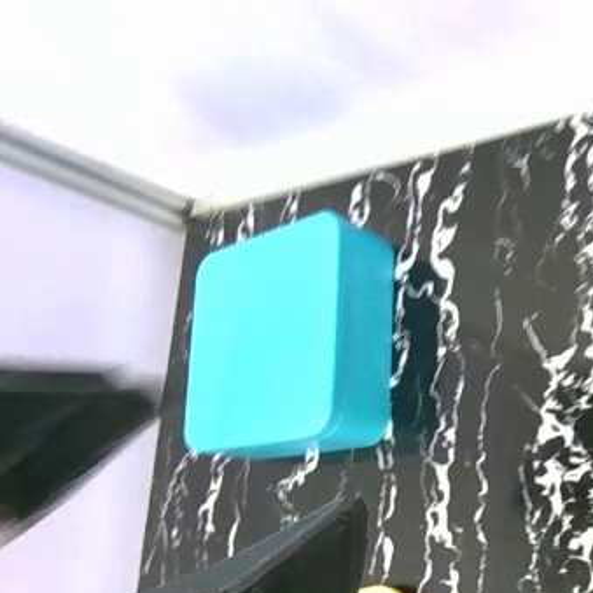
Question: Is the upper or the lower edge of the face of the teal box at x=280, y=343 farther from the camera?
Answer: Upper

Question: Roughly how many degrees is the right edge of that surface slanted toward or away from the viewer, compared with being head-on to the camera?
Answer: 52° toward

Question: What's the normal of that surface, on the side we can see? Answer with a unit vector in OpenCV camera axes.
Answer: (-0.76, -0.27, -0.60)

